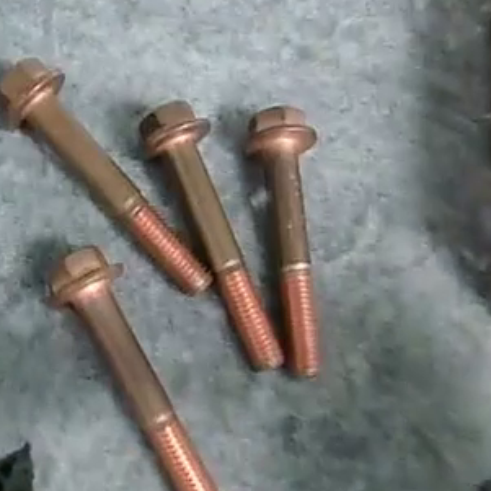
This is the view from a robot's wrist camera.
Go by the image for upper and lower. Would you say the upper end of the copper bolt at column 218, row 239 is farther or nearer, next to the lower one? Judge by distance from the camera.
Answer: farther
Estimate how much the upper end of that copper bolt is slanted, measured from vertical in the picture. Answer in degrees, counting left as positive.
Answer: 22
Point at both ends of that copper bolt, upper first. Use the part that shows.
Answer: column 164, row 104 and column 271, row 369
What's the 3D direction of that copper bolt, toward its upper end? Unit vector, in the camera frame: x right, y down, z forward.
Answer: x=-0.38, y=-0.91, z=0.15
